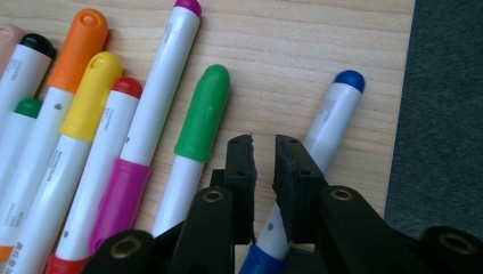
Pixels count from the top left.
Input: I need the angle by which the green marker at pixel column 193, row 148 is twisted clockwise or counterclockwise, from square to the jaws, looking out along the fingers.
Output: clockwise by 18 deg
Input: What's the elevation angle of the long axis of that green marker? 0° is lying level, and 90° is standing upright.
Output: 1 deg
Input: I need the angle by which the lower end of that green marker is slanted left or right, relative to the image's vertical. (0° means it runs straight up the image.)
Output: left by 18 deg
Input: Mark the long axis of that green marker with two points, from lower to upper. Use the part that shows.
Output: column 165, row 238 and column 220, row 65
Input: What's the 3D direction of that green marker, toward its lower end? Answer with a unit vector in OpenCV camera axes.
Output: [-0.29, 0.95, -0.08]
